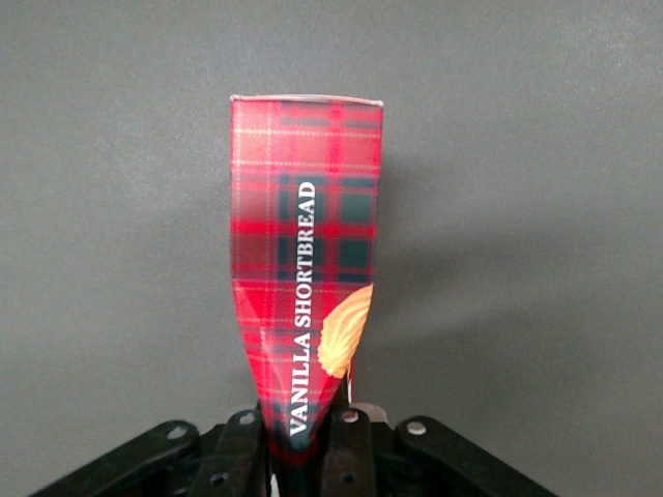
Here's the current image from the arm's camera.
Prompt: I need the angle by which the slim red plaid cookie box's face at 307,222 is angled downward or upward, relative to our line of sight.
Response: 4° down

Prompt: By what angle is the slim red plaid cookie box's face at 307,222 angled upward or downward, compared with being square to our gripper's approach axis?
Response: 1° up

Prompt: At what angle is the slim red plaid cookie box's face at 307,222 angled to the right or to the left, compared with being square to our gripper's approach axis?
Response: 1° right

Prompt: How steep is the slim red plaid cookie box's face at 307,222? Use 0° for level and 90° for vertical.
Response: 2°

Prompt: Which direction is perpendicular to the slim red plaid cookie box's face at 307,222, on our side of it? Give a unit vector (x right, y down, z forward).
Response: (0.01, 0.13, -0.99)

